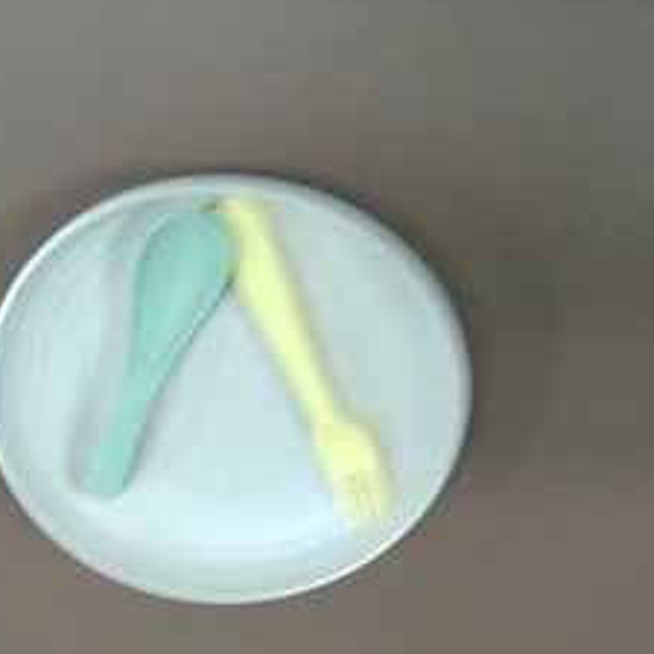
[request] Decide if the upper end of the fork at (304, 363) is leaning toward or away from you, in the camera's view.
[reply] Toward
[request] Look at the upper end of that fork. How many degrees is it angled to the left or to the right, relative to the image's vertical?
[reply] Left by 25°
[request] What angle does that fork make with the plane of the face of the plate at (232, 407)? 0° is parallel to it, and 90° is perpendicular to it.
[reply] 0°
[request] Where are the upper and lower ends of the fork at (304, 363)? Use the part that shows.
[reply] (226, 198) and (378, 522)
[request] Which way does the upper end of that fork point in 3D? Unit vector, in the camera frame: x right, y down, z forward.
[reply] x=-0.38, y=-0.83, z=-0.41
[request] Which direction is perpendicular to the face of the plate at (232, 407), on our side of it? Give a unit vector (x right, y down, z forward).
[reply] x=0.05, y=0.43, z=-0.90
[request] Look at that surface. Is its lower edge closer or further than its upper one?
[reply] Further
